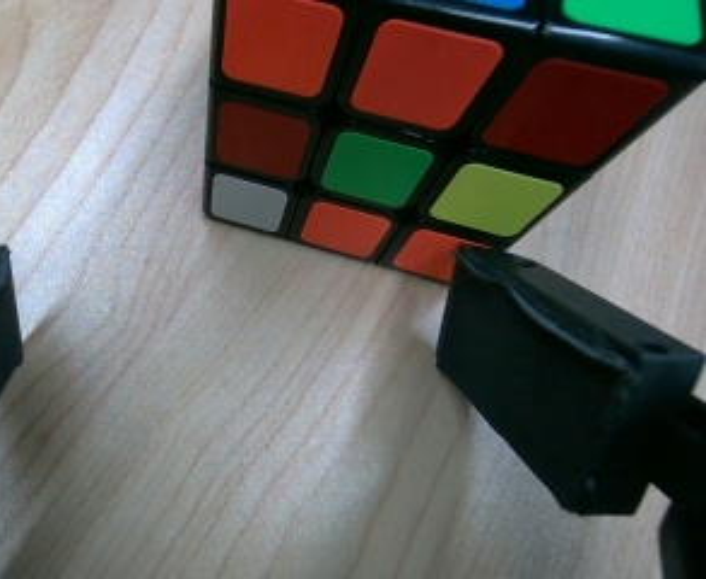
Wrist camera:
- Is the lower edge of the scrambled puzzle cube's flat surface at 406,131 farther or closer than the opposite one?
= Farther
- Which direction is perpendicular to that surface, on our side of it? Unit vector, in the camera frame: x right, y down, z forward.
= x=-0.13, y=0.84, z=-0.52
